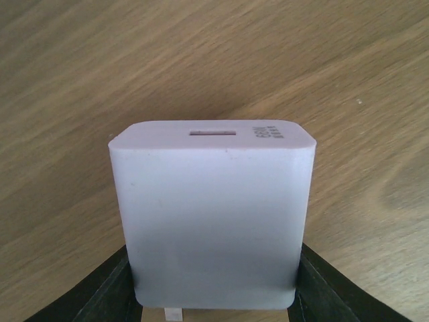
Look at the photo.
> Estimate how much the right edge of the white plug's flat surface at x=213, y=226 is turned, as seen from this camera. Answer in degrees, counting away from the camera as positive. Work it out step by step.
Normal (right, down, forward): x=-0.04, y=0.30, z=-0.95
Result: -3
